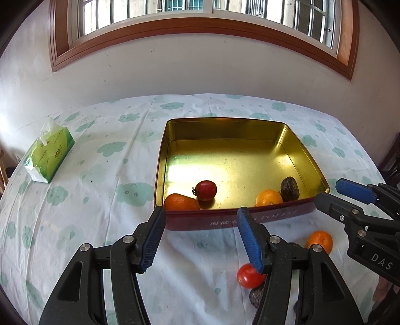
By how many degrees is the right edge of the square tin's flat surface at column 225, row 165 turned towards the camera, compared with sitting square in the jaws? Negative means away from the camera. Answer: -1
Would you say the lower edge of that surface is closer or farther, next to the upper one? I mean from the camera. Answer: closer
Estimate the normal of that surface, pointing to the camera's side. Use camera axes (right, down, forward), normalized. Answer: [0.03, -0.69, -0.72]
